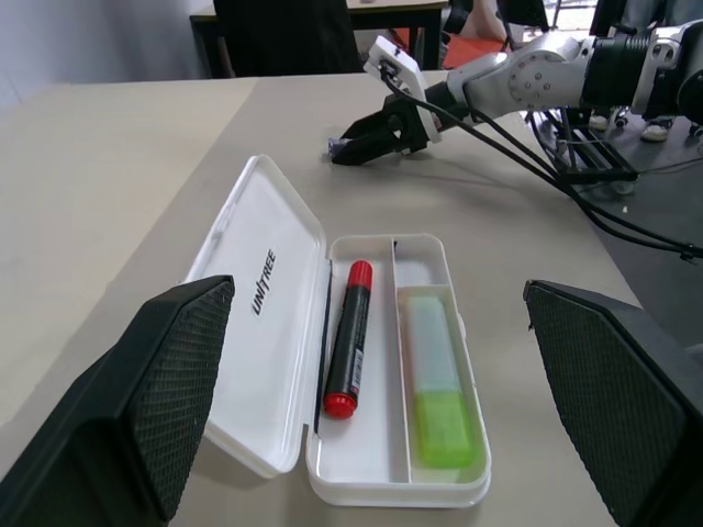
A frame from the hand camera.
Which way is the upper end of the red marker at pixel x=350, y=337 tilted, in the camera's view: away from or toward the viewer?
Away
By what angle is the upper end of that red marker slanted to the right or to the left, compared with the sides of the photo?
9° right
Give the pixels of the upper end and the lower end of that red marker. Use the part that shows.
x=362, y=260 and x=337, y=419
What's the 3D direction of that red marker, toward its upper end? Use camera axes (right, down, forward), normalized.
(0.12, -0.63, 0.77)
